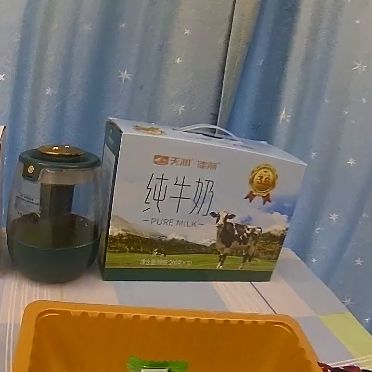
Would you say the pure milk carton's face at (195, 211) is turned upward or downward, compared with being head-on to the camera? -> Downward.
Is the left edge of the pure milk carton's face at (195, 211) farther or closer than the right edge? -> Closer.
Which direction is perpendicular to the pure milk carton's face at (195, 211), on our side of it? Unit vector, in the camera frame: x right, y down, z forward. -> (0.33, 0.29, -0.90)
